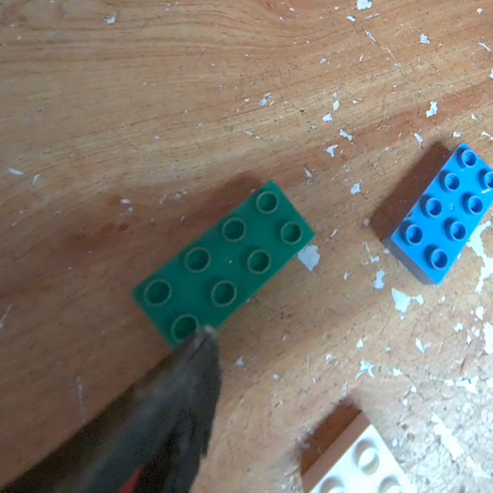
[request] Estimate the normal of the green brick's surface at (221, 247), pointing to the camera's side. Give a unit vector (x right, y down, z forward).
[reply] [-0.03, -0.08, -1.00]
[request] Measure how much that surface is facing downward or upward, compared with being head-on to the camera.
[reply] up by 5°
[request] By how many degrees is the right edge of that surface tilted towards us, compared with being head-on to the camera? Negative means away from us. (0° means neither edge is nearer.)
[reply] 4
